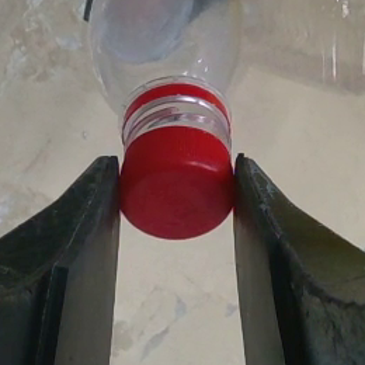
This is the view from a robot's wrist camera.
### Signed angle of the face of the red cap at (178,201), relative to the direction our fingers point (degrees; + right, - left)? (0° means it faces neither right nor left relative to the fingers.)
3

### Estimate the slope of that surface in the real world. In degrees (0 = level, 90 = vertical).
33°

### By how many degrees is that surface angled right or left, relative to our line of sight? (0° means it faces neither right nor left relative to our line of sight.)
right by 3°

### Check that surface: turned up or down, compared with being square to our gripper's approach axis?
up

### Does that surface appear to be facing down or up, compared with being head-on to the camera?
down

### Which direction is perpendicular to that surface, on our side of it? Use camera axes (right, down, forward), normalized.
x=0.05, y=0.68, z=-0.73

